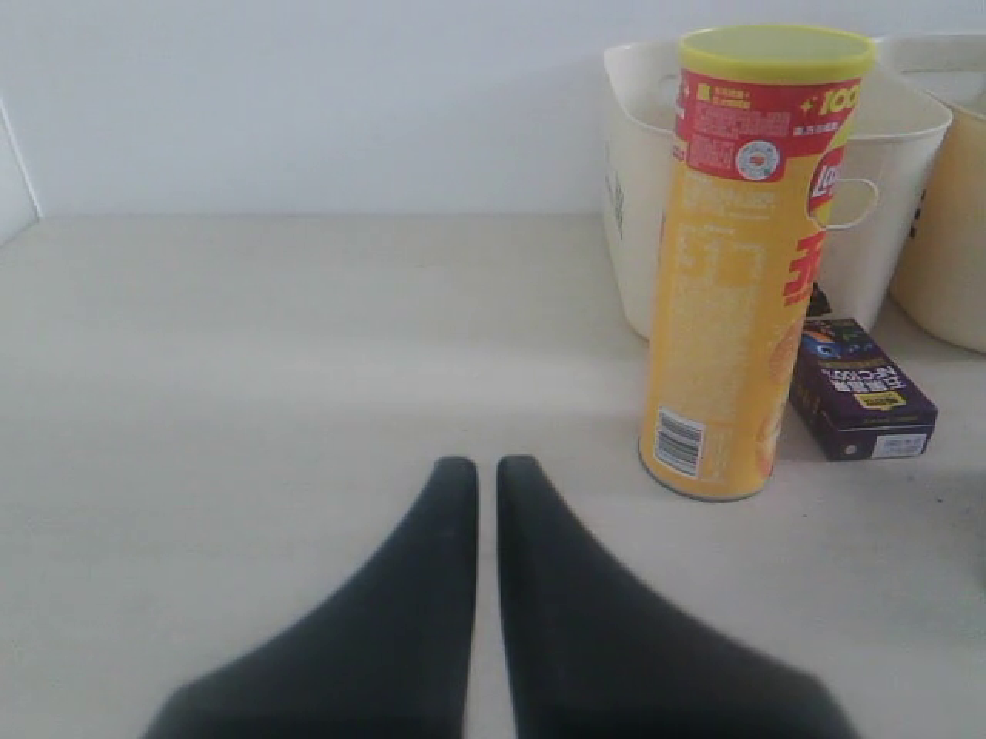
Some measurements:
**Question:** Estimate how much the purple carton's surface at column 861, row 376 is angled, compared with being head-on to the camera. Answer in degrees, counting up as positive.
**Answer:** 56

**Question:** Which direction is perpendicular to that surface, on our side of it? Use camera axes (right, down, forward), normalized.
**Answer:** [-0.03, -0.81, -0.59]

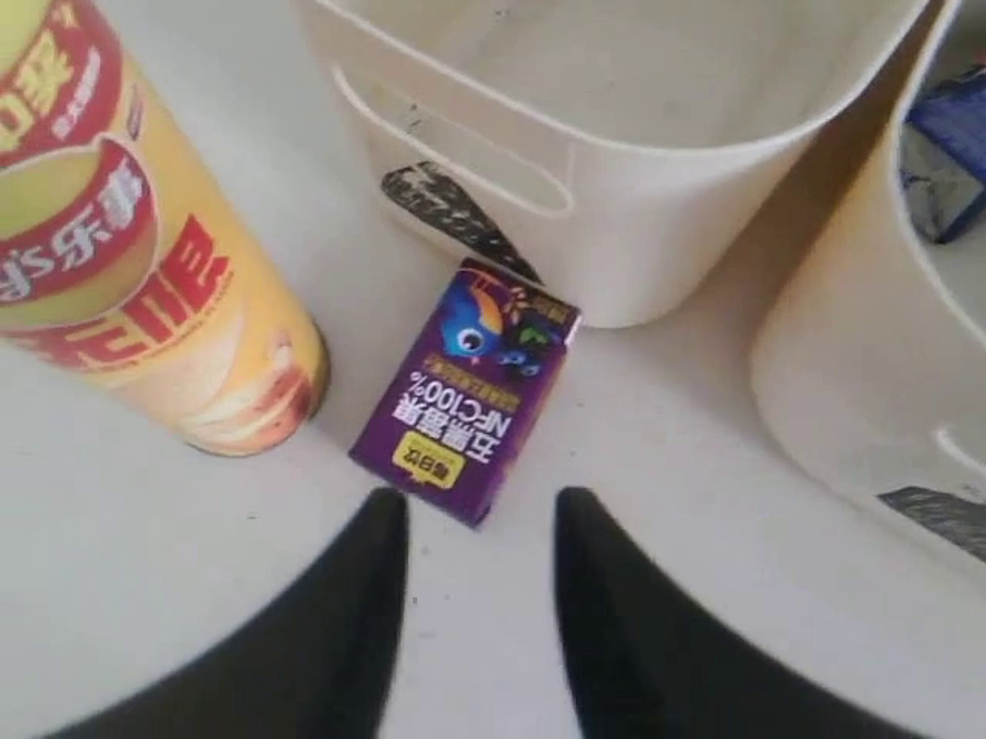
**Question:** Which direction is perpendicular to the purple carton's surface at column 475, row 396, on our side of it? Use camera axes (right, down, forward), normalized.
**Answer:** [-0.05, -0.32, -0.95]

